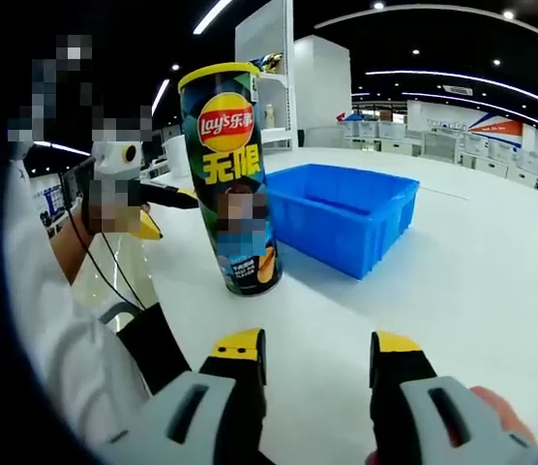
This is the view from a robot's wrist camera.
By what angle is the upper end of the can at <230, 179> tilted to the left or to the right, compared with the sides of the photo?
to the left by 10°
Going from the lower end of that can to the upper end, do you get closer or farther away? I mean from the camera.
closer
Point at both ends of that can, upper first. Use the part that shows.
<218, 64> and <260, 293>
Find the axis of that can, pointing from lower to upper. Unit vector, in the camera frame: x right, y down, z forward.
[-0.17, -0.86, -0.48]
